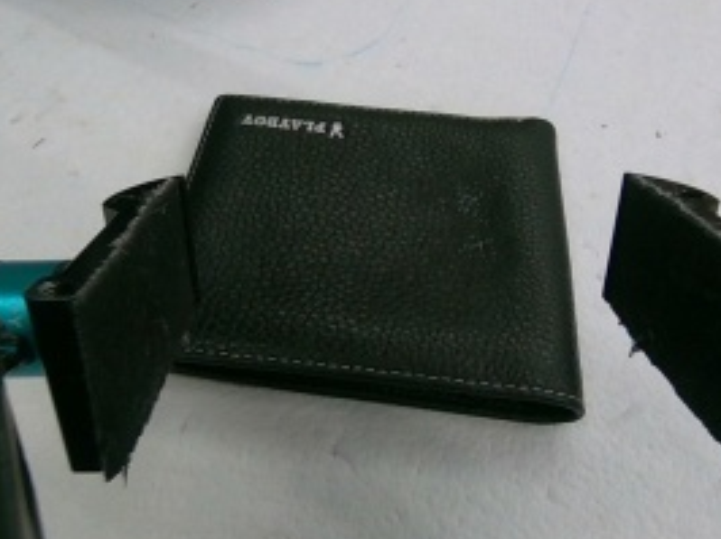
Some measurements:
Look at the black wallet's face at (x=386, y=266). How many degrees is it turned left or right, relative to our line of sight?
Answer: 6° right
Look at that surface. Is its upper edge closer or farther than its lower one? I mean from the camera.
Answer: farther
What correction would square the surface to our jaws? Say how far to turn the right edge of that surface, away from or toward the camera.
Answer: turn it 2° toward the camera
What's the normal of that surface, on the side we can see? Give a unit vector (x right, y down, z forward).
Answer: (0.05, -0.52, -0.85)
